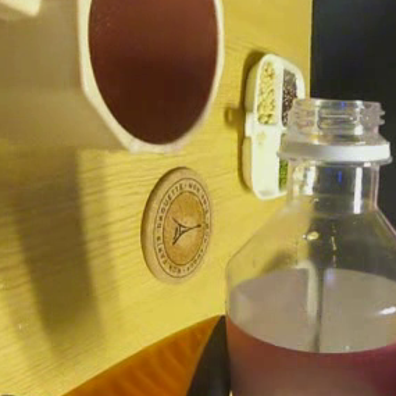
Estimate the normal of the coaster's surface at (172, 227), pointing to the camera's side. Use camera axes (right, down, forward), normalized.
[0.82, 0.01, -0.57]
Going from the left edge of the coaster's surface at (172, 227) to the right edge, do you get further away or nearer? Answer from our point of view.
further away
